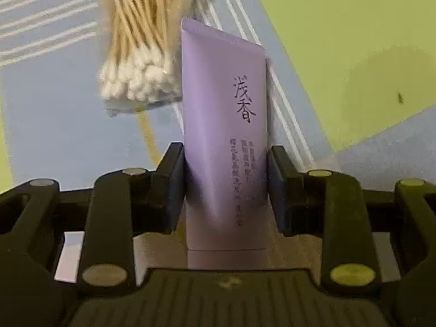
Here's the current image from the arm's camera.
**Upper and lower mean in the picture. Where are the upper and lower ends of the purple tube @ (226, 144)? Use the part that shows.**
(220, 17) and (232, 270)

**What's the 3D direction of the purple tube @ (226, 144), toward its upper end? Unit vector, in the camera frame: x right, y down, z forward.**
(-0.04, -0.98, 0.19)

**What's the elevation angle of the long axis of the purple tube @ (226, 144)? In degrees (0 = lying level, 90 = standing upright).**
1°.

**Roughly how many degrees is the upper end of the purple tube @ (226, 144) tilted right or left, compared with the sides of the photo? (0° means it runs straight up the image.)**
Left by 3°.

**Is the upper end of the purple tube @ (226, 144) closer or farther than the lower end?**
Farther.

